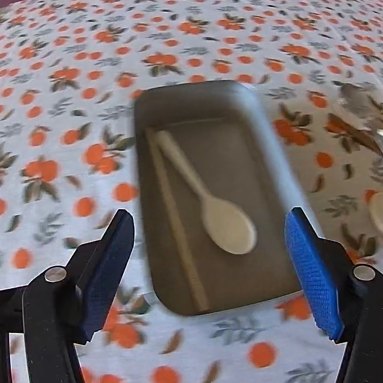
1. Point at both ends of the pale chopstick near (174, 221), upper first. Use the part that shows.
(148, 128) and (204, 312)
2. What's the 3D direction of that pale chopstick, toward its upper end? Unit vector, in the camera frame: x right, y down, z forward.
x=-0.28, y=-0.83, z=0.47
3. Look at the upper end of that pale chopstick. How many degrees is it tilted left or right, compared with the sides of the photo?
left by 17 degrees
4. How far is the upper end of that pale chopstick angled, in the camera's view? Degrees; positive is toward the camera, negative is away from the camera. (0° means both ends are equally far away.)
-27
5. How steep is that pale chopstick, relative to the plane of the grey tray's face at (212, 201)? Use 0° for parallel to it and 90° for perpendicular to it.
0 degrees
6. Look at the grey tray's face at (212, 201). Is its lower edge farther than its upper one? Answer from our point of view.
no
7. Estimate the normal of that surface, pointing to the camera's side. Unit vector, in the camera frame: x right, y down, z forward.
x=0.00, y=-0.50, z=-0.87
